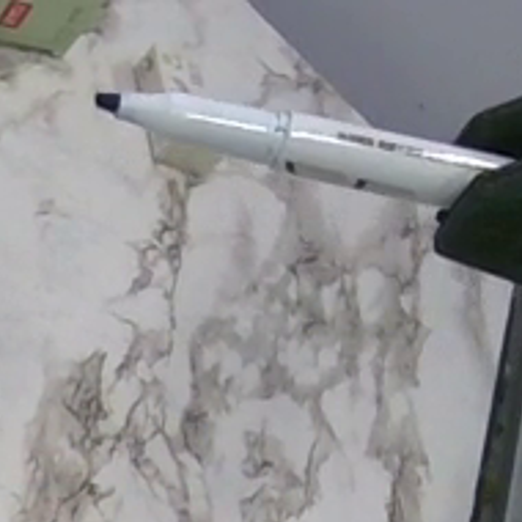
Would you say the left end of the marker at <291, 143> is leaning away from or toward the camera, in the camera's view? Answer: Toward the camera.
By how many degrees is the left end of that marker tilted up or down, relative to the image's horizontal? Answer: Up by 12 degrees.
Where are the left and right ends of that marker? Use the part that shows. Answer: <95, 101> and <497, 188>
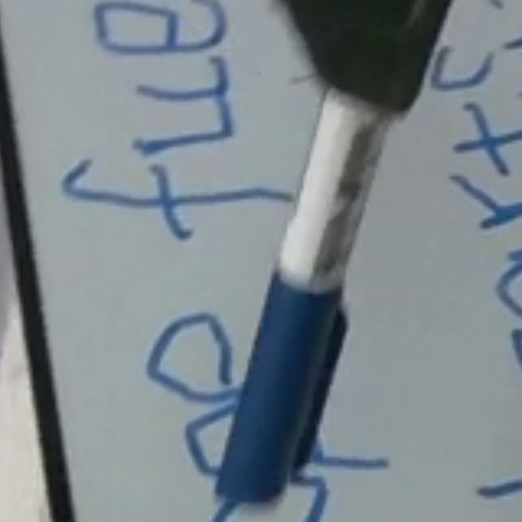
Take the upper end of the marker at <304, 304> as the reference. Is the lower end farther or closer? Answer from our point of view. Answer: Farther.
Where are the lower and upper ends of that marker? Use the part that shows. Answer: <253, 507> and <357, 97>
